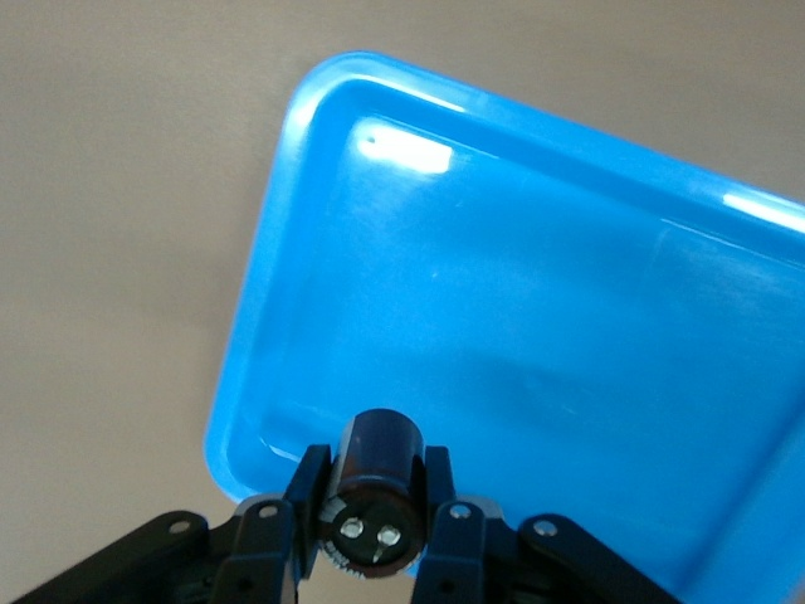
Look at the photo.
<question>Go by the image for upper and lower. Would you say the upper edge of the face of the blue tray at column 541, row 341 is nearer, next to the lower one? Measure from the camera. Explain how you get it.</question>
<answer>Normal (right, down, forward): [-0.14, 0.25, -0.96]
Result: Yes</answer>
